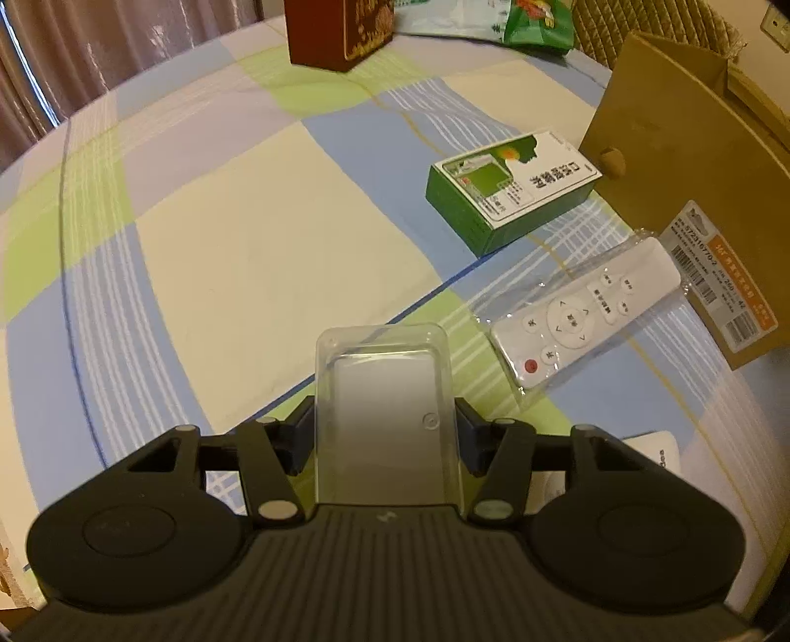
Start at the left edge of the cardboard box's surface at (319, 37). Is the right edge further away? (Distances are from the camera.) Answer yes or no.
No.
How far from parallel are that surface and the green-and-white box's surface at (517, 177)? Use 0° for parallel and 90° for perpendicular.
88°.
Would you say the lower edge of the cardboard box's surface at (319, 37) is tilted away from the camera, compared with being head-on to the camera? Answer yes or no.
Yes.
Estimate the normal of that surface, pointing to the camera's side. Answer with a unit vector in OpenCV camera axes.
(-0.40, 0.82, -0.41)
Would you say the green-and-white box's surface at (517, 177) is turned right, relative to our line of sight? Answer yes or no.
Yes.
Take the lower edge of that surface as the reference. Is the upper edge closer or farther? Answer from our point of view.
Farther.
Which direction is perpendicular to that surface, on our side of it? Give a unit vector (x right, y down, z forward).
(0.08, -0.38, -0.92)
